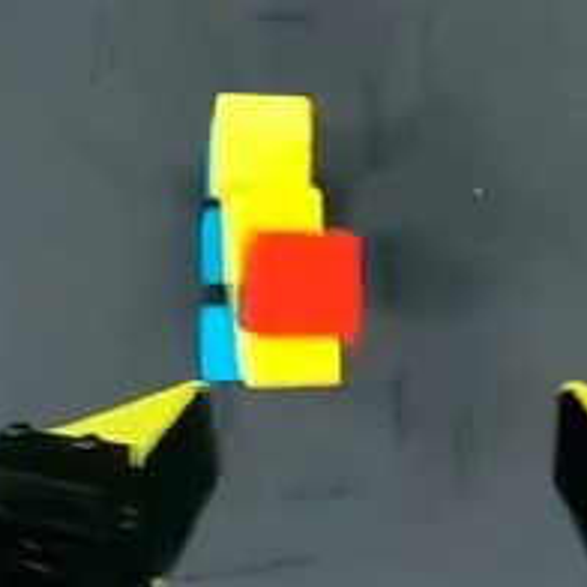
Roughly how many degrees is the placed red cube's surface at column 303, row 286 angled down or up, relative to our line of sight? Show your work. Normal (right, down, forward): x=0.14, y=0.03, z=-0.99
Result: down by 1°
